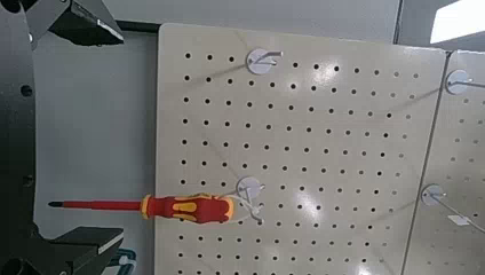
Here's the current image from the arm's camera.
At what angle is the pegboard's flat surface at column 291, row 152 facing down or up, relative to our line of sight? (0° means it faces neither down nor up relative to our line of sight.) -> 13° down
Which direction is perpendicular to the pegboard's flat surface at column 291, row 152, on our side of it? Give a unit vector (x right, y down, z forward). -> [0.05, 0.16, -0.99]
